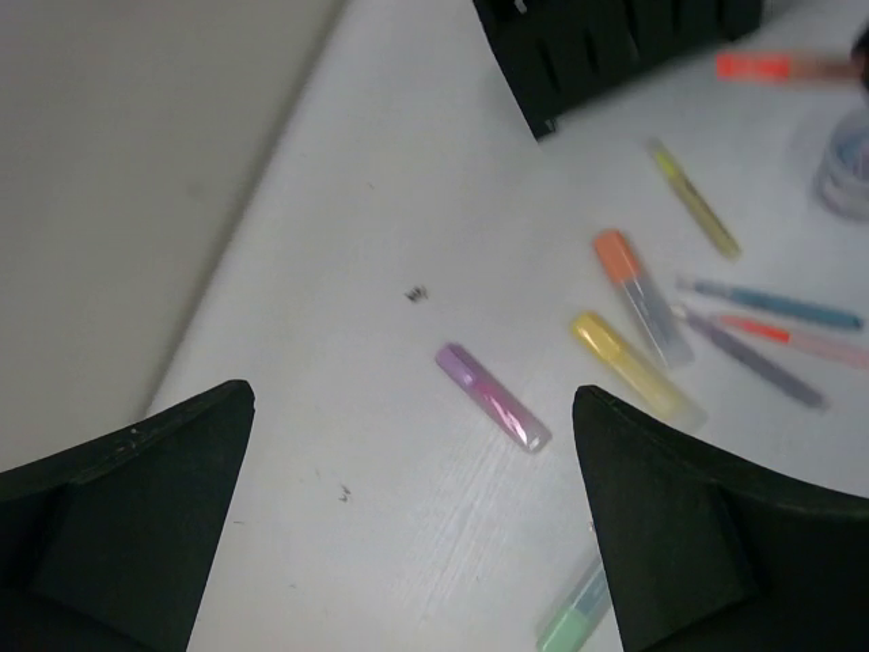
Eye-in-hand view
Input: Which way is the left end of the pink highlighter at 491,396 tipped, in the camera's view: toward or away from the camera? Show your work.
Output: Ends: left 441,348; right 543,446
Axis, right to left (right, down, forward): (-0.67, -0.64, 0.38)
Result: Away
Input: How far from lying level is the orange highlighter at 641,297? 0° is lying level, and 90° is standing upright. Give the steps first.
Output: Ends: lower 681,365; upper 603,232
Axis, upper to lower (right, down, forward): (0.41, 0.87, -0.27)
Up: (-0.42, -0.19, -0.89)
Result: 6°
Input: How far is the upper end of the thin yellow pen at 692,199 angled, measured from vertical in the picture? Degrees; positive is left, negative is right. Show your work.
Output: Ends: upper 650,141; lower 735,259
Result: 36
